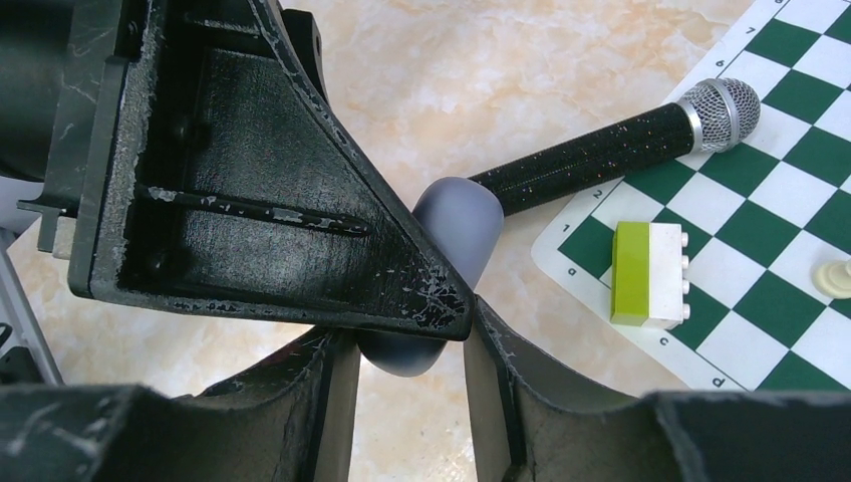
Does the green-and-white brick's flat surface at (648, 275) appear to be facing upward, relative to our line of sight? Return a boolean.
True
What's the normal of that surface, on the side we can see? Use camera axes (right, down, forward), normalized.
[-0.27, -0.35, -0.89]
